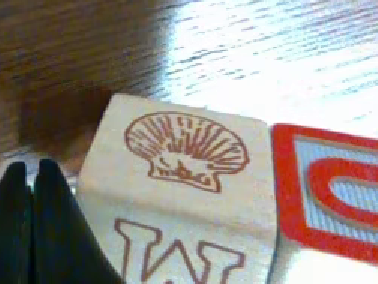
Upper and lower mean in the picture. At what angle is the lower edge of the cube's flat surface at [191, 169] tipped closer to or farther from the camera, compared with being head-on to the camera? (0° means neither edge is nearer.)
Closer to the camera by 46°
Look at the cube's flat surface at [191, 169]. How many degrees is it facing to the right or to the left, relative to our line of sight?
To the right by 11°
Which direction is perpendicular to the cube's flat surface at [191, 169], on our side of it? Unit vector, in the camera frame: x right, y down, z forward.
[0.13, -0.75, -0.65]
